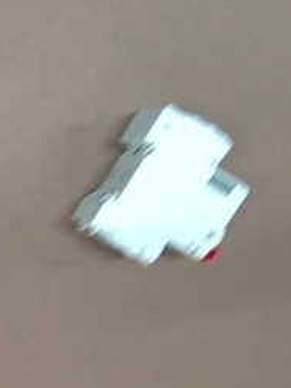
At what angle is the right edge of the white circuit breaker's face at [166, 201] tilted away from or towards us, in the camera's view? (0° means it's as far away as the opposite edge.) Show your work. Normal (right, down, forward): (0.42, 0.07, -0.91)
Result: 26° away
